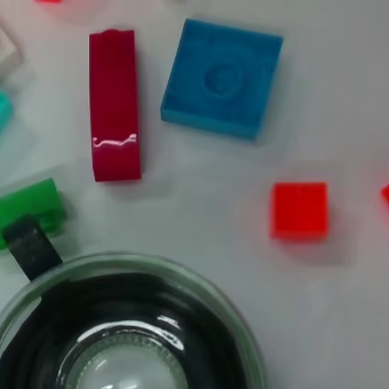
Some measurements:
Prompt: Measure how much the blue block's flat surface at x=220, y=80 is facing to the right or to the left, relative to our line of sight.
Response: 3° to the right

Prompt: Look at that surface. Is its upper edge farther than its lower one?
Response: Yes

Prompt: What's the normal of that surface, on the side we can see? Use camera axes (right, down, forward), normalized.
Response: (0.02, -0.27, -0.96)

